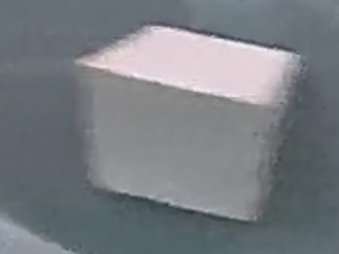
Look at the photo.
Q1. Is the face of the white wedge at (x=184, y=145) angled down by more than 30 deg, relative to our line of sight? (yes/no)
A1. yes

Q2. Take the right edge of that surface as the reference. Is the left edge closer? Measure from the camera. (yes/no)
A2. no

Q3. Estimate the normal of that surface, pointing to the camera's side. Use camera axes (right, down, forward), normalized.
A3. [-0.25, 0.74, -0.62]

